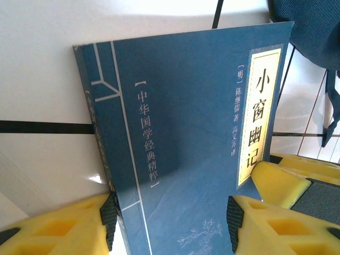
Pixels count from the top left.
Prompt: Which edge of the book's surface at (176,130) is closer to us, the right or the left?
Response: Left.

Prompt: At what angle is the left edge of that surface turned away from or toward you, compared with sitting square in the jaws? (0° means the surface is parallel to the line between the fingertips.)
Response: 38° toward.

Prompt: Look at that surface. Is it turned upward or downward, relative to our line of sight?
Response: Down.

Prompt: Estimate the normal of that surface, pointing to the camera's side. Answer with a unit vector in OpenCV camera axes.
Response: (0.62, 0.30, -0.73)

